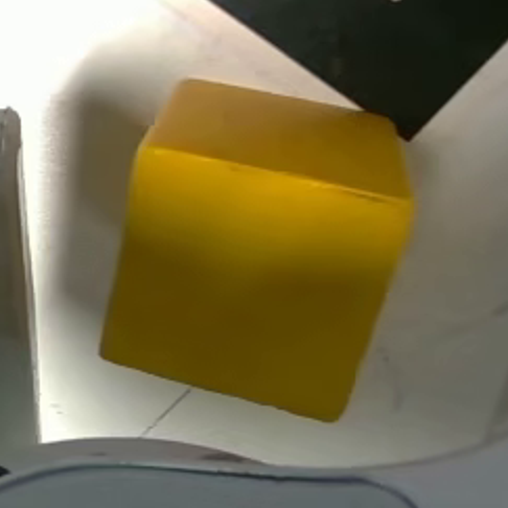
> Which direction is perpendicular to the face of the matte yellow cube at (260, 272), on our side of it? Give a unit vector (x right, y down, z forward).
(-0.07, 0.41, -0.91)
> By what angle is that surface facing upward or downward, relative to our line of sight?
26 degrees down
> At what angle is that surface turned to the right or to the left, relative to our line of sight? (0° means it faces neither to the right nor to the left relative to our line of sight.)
4 degrees left
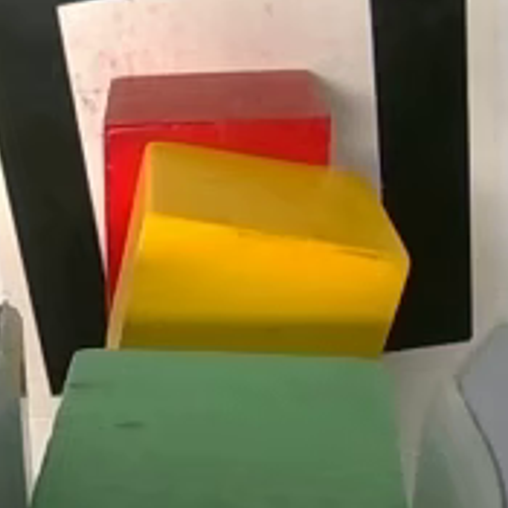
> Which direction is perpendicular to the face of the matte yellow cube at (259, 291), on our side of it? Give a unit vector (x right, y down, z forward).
(0.07, 0.31, -0.95)
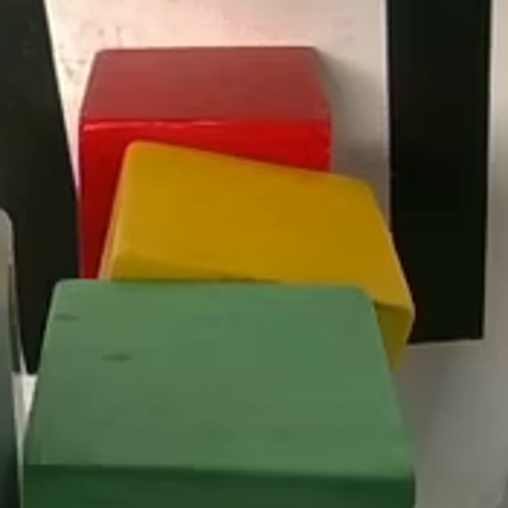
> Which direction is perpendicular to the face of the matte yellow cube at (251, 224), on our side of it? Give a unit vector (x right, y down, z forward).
(0.25, -0.85, -0.46)
